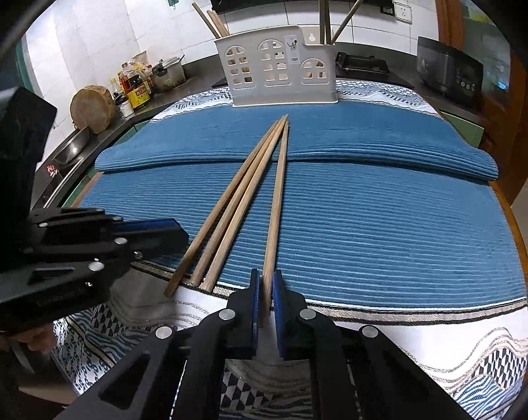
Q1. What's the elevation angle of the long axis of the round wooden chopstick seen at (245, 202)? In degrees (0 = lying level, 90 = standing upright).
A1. 4 deg

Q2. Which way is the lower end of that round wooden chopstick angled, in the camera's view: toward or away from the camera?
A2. Toward the camera

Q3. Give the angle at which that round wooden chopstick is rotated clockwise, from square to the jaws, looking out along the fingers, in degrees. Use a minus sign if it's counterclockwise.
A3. 24

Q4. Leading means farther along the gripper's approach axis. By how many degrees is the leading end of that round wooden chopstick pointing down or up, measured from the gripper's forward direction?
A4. 45 deg up

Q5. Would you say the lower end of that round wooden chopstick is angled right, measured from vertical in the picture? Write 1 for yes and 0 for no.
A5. 0

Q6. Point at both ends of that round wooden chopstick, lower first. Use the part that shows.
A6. (206, 290) and (287, 115)

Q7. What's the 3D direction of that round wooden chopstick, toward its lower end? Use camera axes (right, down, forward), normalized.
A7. (-0.30, 0.78, -0.54)

